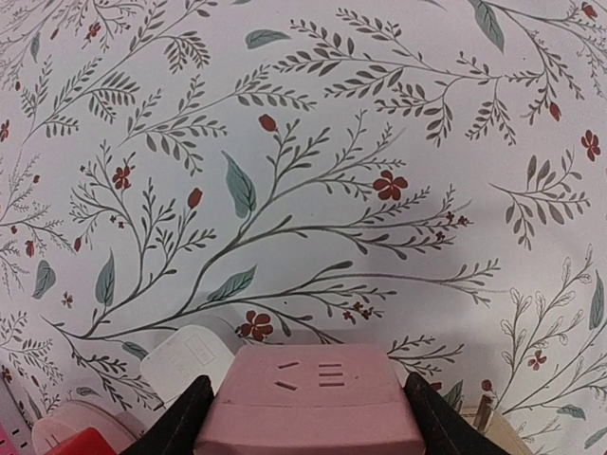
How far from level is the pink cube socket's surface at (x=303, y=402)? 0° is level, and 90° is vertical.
85°
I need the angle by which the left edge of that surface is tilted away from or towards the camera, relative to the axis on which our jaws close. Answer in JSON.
{"direction": "none", "degrees": 0}
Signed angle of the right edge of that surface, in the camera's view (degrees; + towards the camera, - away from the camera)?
2
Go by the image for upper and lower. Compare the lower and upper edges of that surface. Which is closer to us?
Lower
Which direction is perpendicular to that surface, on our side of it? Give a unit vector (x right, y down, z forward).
x=-0.02, y=-0.99, z=-0.10
